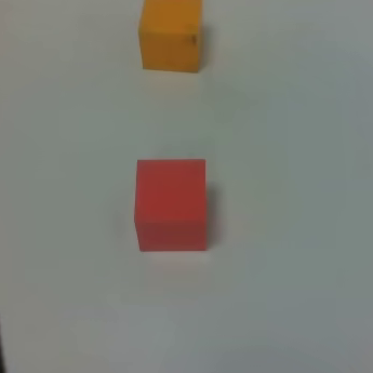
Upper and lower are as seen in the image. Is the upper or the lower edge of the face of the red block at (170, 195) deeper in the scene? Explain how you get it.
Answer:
Normal (right, down, forward): x=-0.01, y=-0.52, z=-0.86
Result: the upper edge
